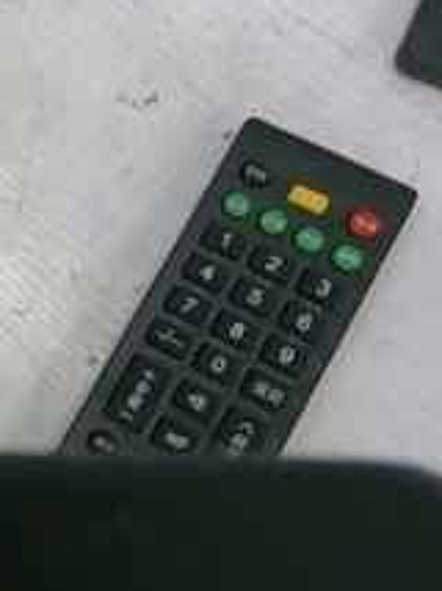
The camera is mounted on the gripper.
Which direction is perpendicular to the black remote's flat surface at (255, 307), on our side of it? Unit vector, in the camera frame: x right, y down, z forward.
x=0.21, y=-0.22, z=-0.95
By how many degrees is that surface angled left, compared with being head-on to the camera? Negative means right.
-14
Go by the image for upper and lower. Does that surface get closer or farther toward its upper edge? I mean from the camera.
farther
